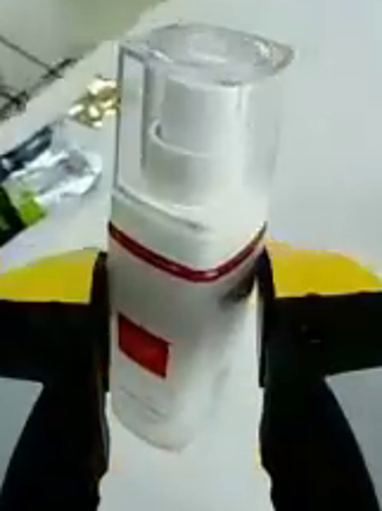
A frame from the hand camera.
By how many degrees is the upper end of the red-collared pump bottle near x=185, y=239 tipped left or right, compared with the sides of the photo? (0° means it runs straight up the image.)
9° right.
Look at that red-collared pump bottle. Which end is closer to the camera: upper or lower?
The upper end.
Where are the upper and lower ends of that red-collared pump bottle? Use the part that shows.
x=214, y=26 and x=151, y=446
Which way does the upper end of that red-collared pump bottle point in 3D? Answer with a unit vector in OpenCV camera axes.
x=0.12, y=-0.77, z=-0.63
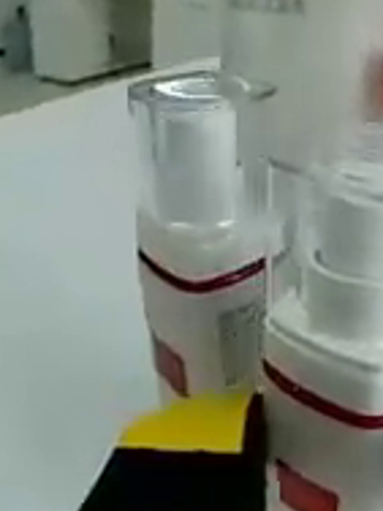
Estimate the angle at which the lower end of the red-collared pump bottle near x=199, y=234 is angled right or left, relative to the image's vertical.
3° right.
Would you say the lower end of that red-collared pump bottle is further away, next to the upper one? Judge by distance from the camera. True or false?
True.
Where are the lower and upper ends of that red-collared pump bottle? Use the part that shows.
x=211, y=396 and x=196, y=71
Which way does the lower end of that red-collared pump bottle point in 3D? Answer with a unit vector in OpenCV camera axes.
x=0.04, y=0.96, z=0.26
